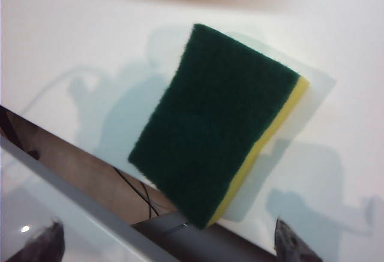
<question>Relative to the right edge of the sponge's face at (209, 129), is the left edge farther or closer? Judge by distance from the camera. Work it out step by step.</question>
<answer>Normal (right, down, forward): x=-0.52, y=0.01, z=-0.86
Result: Farther.</answer>
